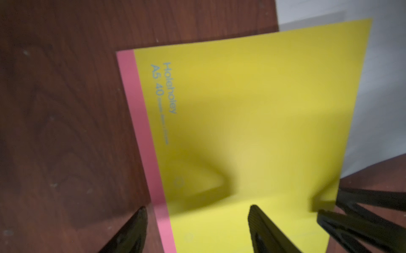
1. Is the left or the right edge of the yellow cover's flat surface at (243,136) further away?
the right edge
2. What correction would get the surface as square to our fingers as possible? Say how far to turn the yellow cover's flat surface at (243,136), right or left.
turn it left by 6 deg
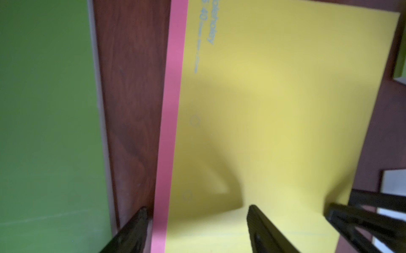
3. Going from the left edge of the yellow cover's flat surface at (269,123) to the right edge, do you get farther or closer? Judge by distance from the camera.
farther
